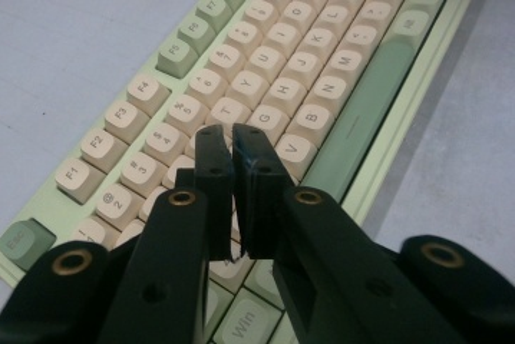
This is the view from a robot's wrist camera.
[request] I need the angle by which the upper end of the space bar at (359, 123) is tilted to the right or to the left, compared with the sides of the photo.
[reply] Right by 27 deg.
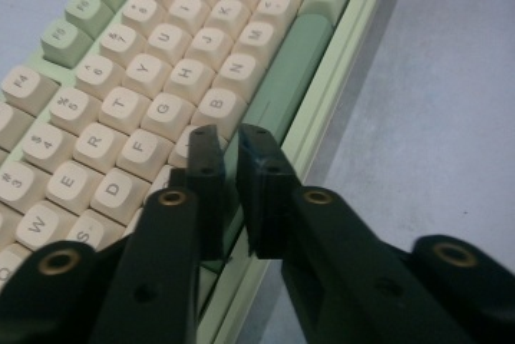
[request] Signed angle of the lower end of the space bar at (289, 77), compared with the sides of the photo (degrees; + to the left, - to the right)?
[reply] 25
